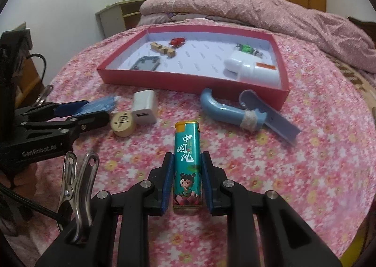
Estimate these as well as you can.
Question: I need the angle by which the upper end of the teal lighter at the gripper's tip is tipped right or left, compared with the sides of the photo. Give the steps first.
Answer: Ends: upper (187, 120); lower (188, 209)
Result: 0 deg

